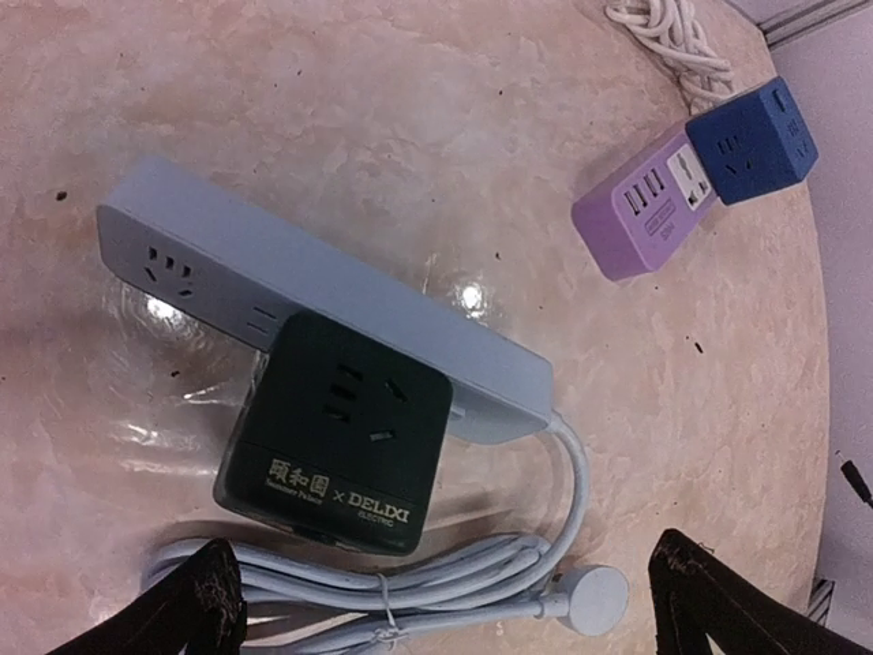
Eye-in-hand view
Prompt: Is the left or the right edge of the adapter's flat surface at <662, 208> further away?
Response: Right.

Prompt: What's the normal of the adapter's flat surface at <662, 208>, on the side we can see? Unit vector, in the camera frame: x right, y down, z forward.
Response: (0.41, -0.09, -0.91)

